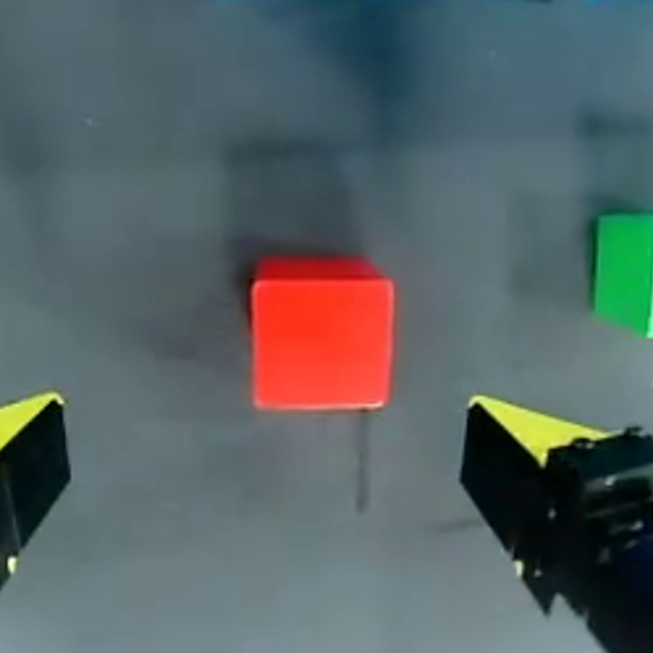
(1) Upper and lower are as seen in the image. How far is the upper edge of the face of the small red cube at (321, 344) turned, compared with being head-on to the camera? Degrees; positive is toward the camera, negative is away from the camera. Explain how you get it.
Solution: Normal (right, down, forward): x=0.10, y=0.28, z=-0.95
Result: 18
